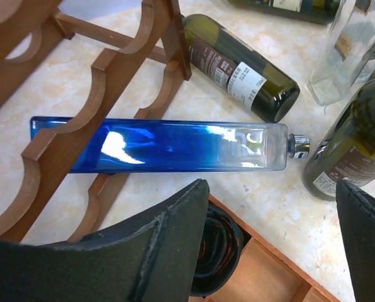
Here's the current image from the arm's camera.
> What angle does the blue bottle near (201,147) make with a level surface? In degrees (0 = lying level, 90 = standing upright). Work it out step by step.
Ends: right (309,147); left (70,147)
Axis, left to right (right, down, forward): x=1.00, y=0.00, z=-0.03
Up: x=-0.14, y=-0.40, z=-0.91
Result: 6 deg
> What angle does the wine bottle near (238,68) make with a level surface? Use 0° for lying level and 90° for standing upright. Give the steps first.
Ends: left (180,21); right (289,109)
Axis, right to left (right, down, forward): x=-0.68, y=-0.64, z=0.35
Up: x=-0.14, y=-0.40, z=-0.91
Result: 2 deg
